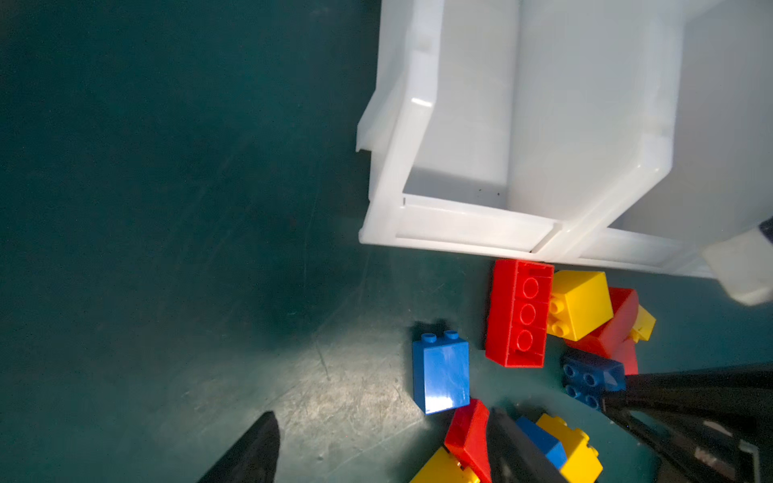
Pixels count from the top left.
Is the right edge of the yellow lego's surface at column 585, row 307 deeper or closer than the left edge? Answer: deeper
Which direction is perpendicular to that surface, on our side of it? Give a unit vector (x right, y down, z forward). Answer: x=0.25, y=-0.06, z=-0.97
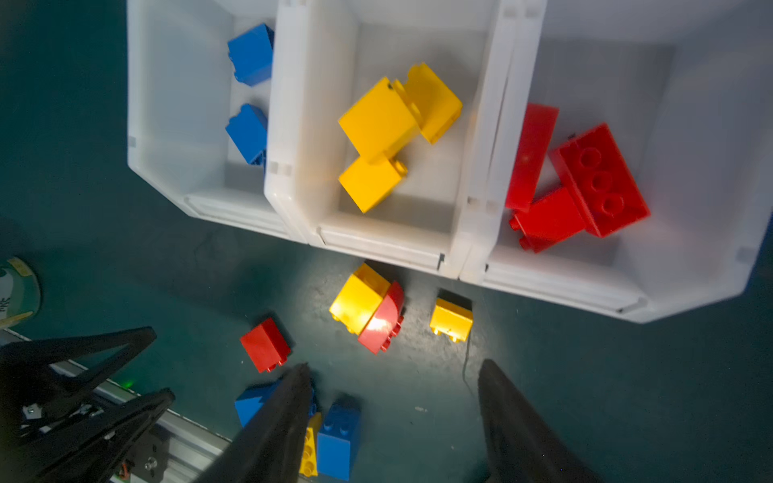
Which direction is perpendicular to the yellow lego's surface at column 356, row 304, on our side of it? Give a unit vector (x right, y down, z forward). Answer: x=-0.21, y=0.17, z=-0.96
